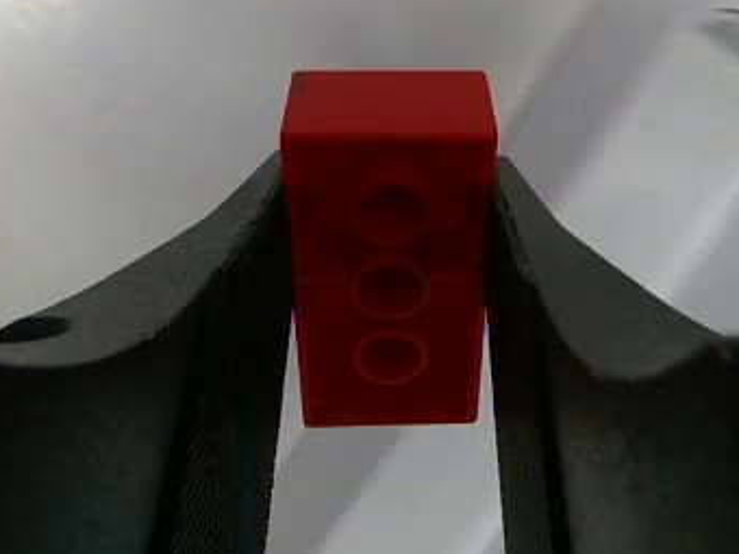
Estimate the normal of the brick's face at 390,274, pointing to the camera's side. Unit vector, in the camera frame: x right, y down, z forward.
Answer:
[0.03, 0.63, -0.78]
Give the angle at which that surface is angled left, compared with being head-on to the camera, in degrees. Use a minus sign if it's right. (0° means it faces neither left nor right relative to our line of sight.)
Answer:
-4
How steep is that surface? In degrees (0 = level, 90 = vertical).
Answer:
12 degrees.
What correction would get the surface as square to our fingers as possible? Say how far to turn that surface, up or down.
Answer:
Turn it down by 25 degrees.
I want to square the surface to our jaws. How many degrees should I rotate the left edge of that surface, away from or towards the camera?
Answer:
Turn it away from the camera by 6 degrees.
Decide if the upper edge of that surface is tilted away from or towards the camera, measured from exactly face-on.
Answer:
Towards.
